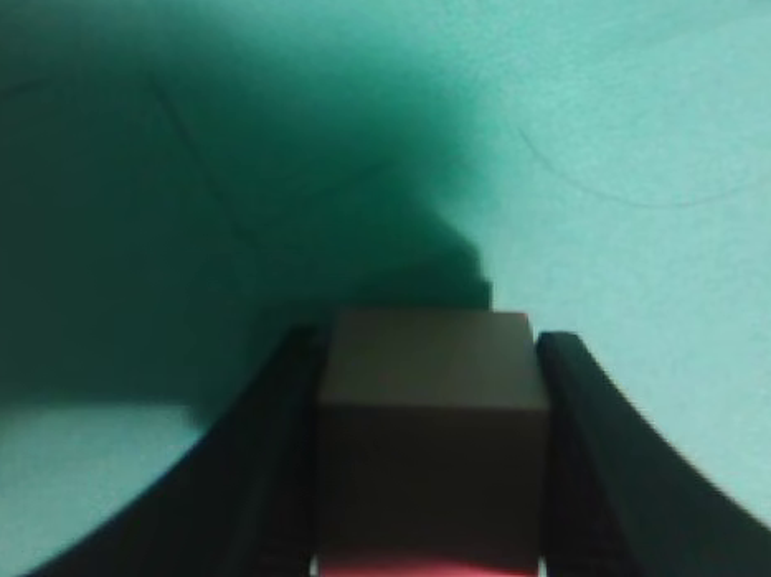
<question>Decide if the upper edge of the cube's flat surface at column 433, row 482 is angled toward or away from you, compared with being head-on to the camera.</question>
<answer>toward me</answer>
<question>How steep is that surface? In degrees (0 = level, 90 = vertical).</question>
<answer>10°</answer>
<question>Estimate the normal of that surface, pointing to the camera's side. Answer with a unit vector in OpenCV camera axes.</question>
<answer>x=-0.04, y=0.34, z=-0.94</answer>
